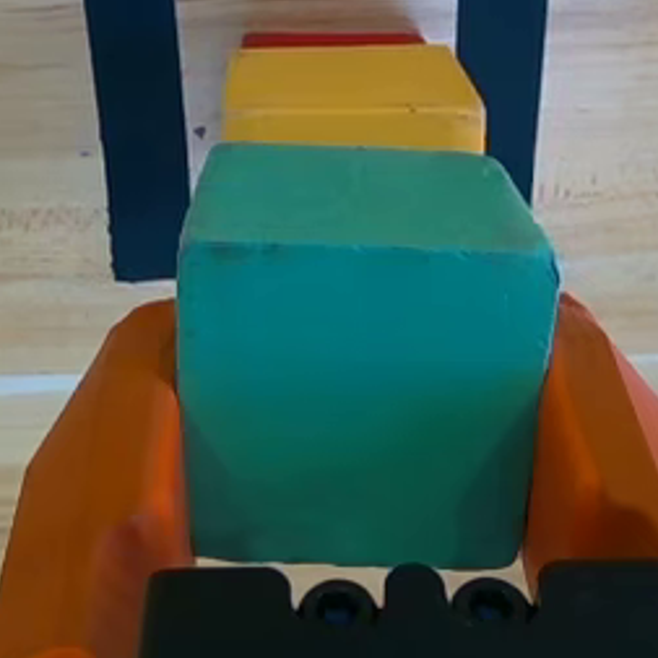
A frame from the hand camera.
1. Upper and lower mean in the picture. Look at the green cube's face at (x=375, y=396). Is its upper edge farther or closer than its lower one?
Closer.
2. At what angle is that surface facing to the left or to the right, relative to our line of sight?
Right by 6 degrees.
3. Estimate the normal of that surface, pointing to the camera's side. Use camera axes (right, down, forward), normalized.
[0.05, 0.41, -0.91]
